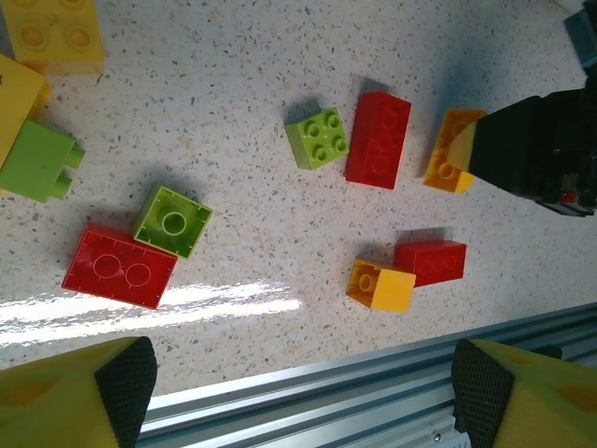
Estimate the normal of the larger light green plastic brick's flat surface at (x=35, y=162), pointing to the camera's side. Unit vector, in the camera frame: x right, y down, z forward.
x=0.47, y=0.19, z=-0.86
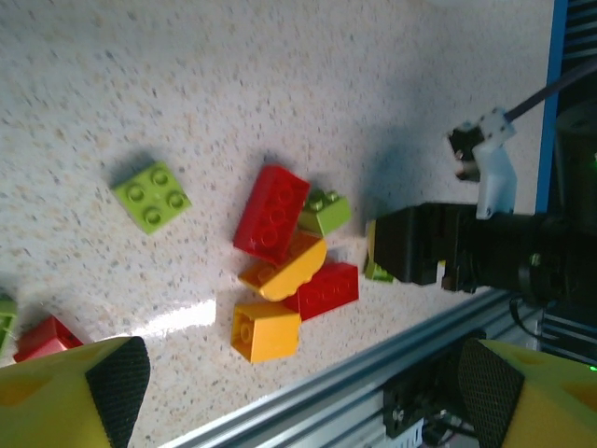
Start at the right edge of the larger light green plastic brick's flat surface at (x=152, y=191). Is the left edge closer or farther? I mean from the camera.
closer
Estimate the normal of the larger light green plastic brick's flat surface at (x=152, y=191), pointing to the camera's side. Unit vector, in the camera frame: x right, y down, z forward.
x=0.58, y=0.11, z=-0.81
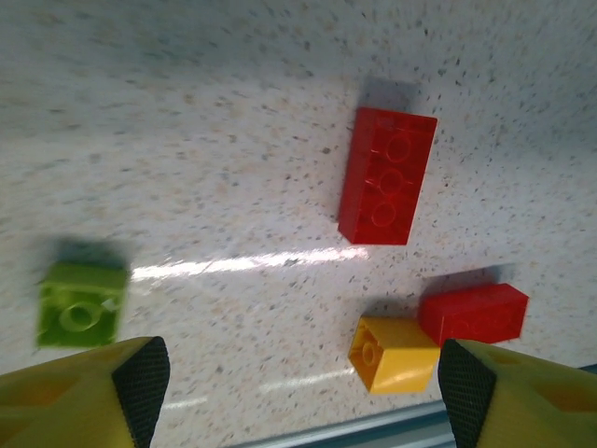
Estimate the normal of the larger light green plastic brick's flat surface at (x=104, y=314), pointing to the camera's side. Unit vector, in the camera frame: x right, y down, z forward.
x=0.24, y=0.30, z=-0.92
